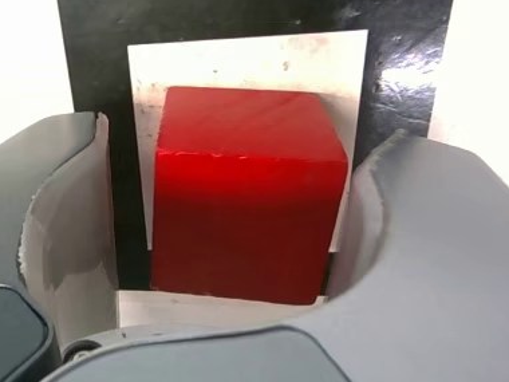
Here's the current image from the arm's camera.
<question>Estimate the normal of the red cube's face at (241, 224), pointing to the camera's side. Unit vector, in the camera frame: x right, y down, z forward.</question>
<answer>(0.04, 0.45, -0.89)</answer>
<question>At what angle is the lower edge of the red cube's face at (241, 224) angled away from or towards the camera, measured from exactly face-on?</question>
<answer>30 deg away from the camera.</answer>
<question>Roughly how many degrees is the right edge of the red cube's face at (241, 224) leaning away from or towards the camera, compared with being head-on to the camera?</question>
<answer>1 deg away from the camera.</answer>
